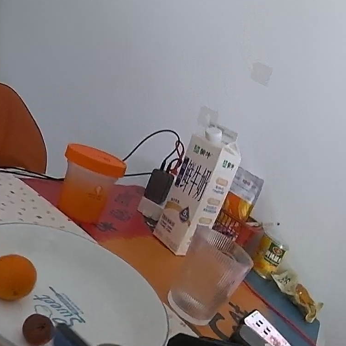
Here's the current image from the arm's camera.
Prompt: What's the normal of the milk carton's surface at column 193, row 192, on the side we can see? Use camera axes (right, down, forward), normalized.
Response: [-0.62, -0.15, -0.77]

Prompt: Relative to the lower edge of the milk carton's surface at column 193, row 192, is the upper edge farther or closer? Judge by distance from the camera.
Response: Farther

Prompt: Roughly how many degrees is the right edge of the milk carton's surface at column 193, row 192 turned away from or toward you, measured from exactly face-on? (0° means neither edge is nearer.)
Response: 35 deg toward

